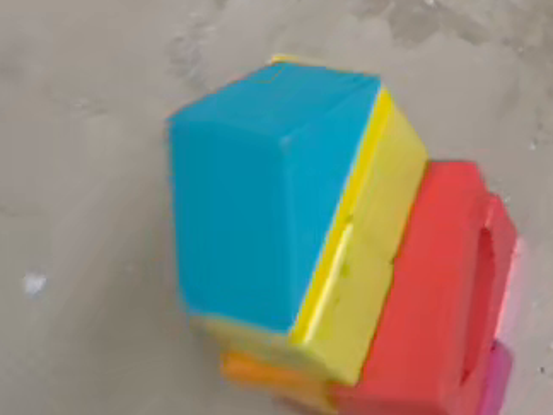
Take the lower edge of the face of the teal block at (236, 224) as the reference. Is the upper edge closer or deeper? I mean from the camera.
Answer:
Closer
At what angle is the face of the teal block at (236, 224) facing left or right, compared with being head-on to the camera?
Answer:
35° left
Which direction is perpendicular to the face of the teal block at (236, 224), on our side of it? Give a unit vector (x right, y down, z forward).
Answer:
[-0.52, 0.31, -0.80]
